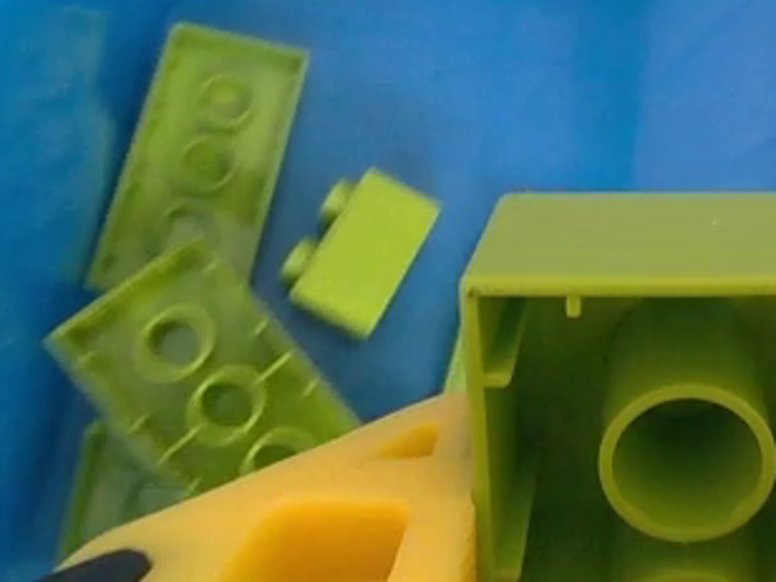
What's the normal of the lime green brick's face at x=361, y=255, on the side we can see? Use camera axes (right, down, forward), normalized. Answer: [0.10, -0.13, -0.99]
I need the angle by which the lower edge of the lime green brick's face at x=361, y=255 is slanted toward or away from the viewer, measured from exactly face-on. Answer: toward by 10°
